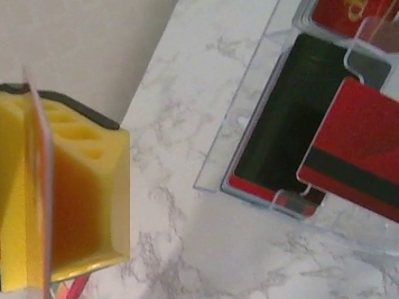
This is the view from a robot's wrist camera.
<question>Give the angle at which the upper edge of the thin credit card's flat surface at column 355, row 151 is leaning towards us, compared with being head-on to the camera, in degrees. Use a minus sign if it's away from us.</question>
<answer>0</answer>
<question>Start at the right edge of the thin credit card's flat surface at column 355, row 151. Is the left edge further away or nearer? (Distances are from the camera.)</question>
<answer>nearer</answer>
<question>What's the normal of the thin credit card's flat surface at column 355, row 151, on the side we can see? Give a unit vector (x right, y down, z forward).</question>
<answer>[0.38, -0.04, -0.92]</answer>
